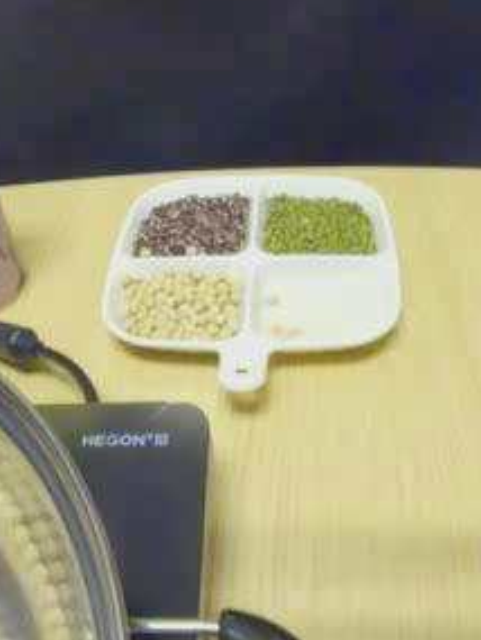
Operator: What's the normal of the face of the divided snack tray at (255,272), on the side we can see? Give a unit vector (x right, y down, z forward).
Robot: (-0.11, -0.71, -0.70)
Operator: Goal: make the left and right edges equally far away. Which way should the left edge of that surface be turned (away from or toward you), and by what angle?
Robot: Turn it 9° toward me.
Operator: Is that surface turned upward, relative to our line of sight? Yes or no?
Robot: Yes.
